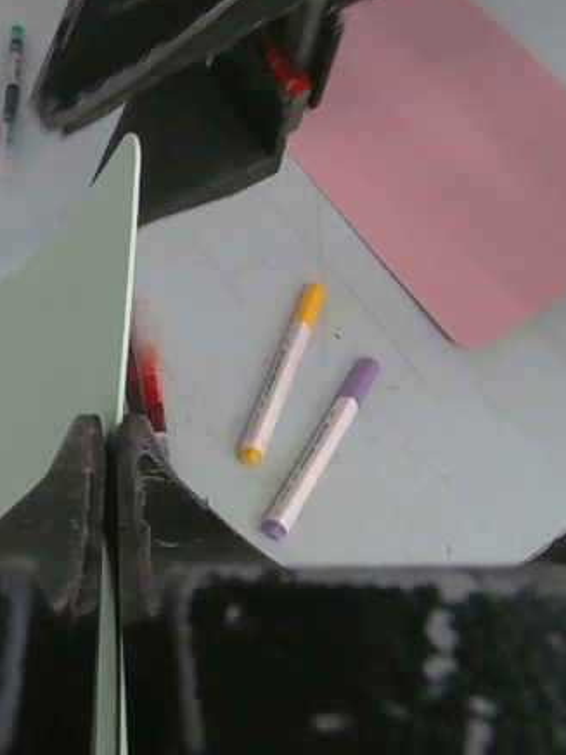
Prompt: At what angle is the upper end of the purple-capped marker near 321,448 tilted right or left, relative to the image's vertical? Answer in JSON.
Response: {"direction": "right", "degrees": 30}

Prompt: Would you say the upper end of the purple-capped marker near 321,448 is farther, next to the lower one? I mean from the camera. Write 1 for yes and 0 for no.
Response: 1

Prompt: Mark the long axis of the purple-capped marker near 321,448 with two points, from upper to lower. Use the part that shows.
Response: 372,358 and 269,537

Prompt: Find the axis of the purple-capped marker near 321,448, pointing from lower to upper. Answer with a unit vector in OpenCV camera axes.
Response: x=0.47, y=-0.76, z=0.46

